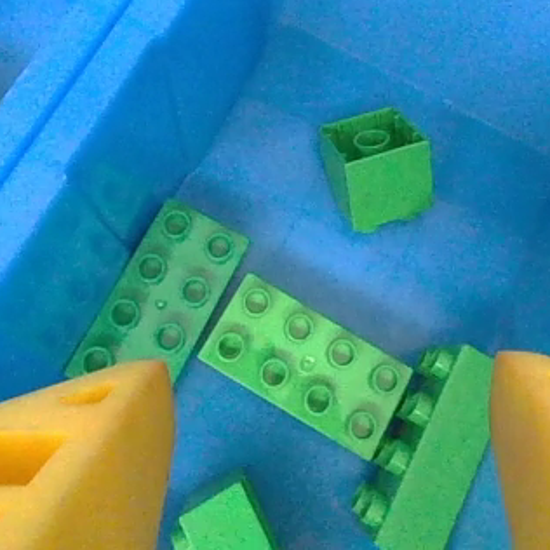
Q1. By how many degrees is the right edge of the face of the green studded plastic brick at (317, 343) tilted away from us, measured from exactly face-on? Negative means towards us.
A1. 4

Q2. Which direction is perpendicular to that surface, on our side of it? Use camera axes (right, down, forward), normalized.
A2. [0.01, -0.09, -1.00]

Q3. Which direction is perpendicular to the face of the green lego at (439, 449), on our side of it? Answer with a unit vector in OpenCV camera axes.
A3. [0.04, -0.13, -0.99]

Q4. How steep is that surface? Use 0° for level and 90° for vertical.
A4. 2°.

